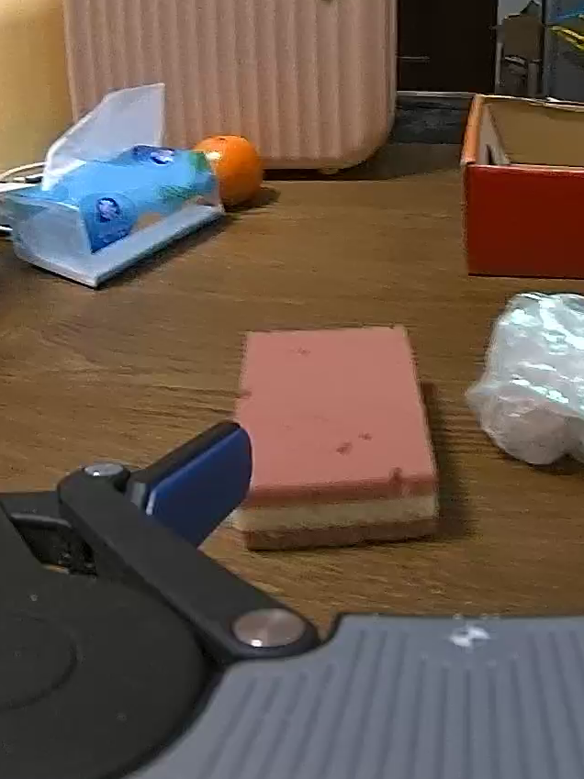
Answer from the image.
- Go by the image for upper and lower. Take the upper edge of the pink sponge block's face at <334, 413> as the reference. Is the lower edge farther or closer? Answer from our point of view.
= Closer
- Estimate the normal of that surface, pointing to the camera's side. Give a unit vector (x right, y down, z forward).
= [-0.11, -0.82, -0.57]
